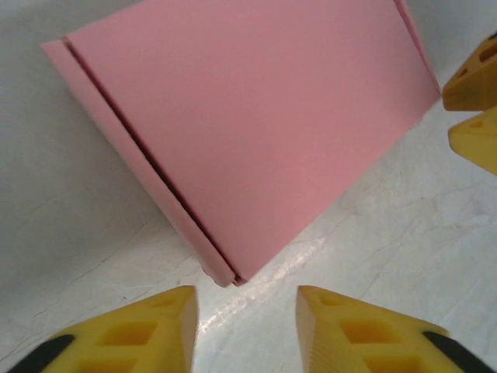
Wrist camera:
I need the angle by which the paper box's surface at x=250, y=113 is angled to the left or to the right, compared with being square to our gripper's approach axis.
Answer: To the right by 29°.
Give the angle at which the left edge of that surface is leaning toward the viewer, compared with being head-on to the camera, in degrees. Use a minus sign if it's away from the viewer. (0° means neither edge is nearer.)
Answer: 28
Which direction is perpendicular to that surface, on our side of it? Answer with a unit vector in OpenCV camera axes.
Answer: (0.45, -0.01, -0.89)
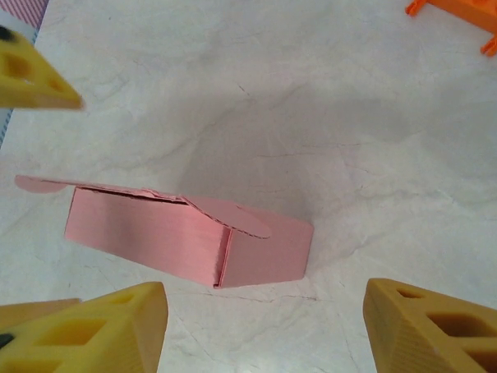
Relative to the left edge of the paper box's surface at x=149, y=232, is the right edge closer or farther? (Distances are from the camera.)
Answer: Closer.
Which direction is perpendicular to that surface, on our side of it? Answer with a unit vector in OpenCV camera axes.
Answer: (-0.55, -0.13, -0.82)
